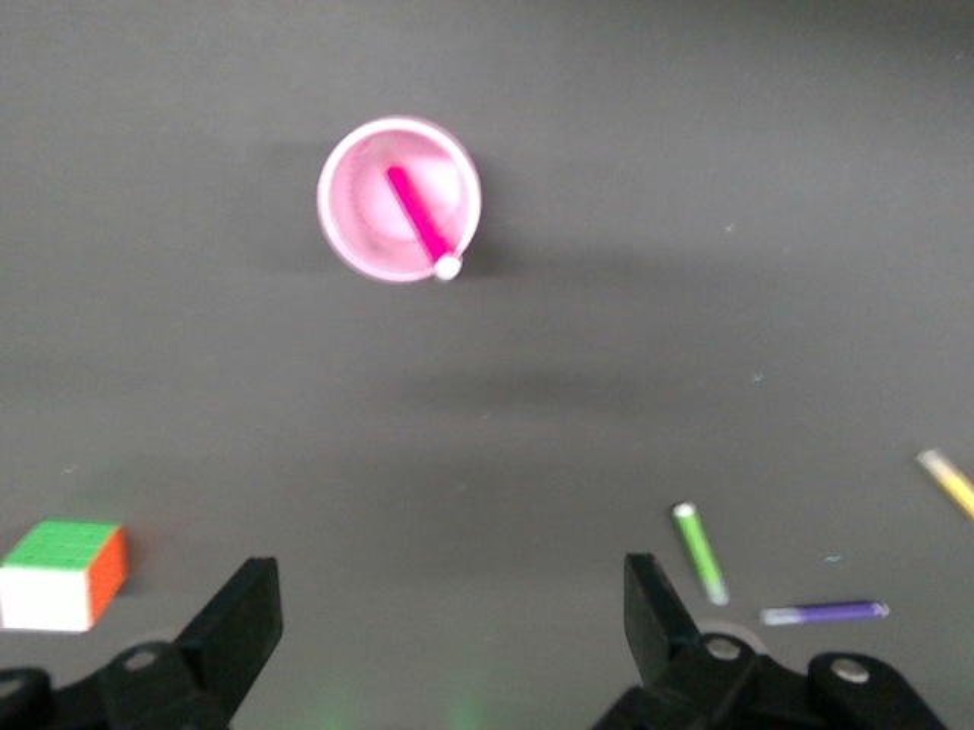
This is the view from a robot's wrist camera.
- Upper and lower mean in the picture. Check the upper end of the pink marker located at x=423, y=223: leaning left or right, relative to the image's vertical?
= Left
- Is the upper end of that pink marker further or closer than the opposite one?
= Further
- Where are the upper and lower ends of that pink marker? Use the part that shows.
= x=391, y=166 and x=454, y=277
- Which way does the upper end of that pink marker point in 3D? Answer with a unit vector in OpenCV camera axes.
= (-0.45, -0.82, 0.37)
